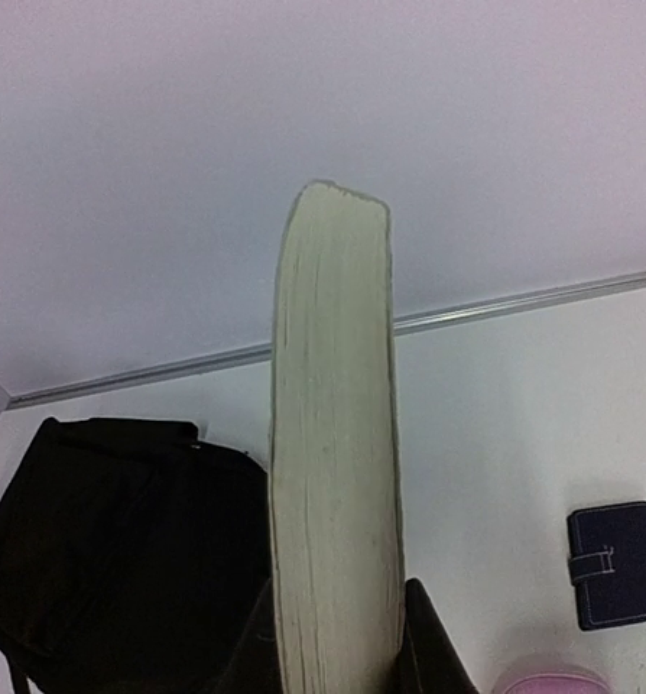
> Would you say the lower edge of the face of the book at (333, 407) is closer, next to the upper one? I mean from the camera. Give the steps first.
Normal (right, down, forward): [0.27, -0.30, -0.92]
Result: Yes.
